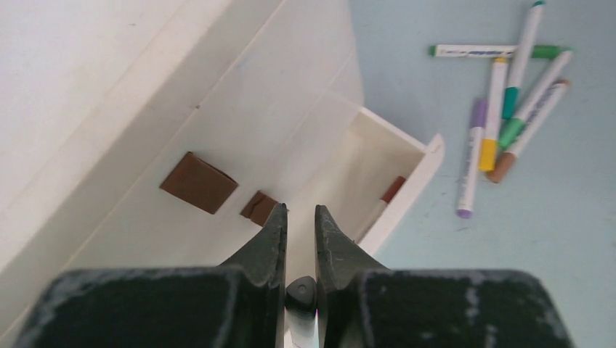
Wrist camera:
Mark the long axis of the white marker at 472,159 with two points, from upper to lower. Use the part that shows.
481,98 and 463,218
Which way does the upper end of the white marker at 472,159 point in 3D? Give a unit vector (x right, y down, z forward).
x=0.24, y=-0.95, z=0.19
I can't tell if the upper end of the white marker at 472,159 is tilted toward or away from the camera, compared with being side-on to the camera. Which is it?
Away
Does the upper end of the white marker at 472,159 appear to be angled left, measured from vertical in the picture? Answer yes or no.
No
